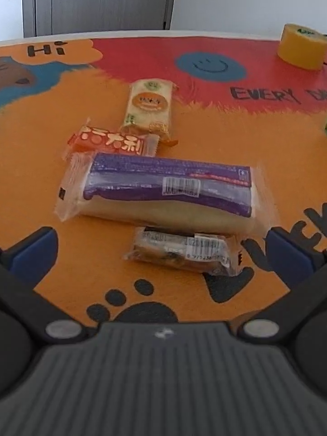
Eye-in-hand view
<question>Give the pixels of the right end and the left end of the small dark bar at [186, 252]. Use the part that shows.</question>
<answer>[242, 261] and [129, 241]</answer>
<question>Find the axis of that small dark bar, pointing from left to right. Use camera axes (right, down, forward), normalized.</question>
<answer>x=0.98, y=0.18, z=-0.04</answer>
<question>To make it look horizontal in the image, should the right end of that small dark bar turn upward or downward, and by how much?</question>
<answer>Turn it upward by 10°</answer>
